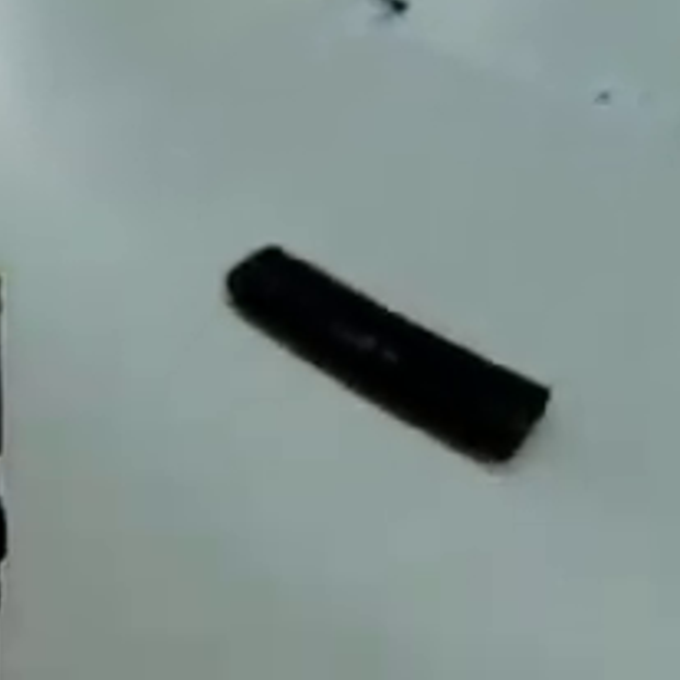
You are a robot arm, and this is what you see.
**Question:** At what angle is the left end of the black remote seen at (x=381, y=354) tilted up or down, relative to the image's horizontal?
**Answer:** 29° up

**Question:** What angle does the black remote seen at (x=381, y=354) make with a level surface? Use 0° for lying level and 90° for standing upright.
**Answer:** 1°

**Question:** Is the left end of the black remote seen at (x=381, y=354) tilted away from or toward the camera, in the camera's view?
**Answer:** Away from the camera

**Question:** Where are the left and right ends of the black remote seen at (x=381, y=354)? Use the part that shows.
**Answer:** (x=236, y=263) and (x=532, y=431)

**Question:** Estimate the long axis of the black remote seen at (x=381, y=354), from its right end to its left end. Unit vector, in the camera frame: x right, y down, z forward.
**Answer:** [-0.77, -0.49, 0.41]

